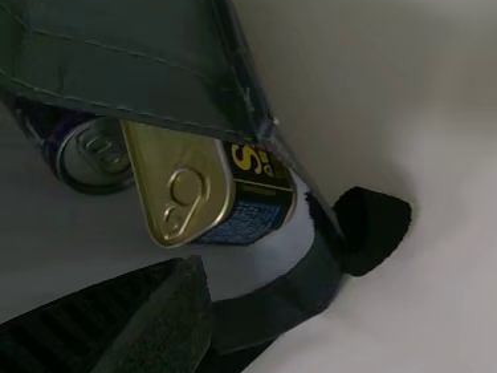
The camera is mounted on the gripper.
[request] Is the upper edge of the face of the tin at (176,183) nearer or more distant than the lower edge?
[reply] More distant
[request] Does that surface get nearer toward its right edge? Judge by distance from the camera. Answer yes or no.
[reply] Yes
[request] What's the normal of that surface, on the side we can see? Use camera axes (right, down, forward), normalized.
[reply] (-0.67, -0.13, -0.74)
